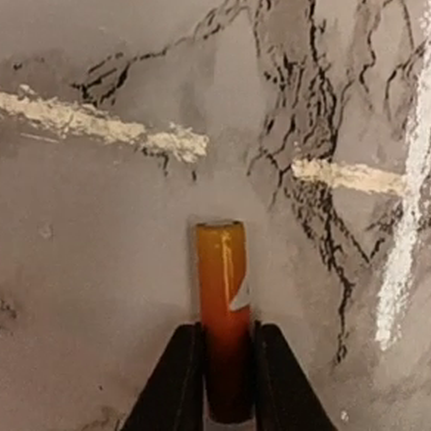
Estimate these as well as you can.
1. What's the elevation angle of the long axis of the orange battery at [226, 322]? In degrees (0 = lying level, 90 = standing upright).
0 degrees
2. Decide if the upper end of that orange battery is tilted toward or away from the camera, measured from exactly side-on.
toward the camera
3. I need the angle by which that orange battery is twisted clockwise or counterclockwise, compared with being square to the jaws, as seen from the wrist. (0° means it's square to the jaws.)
counterclockwise by 4 degrees
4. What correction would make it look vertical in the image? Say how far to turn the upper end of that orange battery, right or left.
turn it right by 5 degrees
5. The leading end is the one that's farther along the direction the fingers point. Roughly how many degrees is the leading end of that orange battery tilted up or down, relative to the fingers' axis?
up by 58 degrees
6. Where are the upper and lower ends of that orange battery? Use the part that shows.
[218, 222] and [235, 422]
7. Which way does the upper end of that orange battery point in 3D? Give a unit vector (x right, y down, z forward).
x=-0.08, y=-0.99, z=-0.11
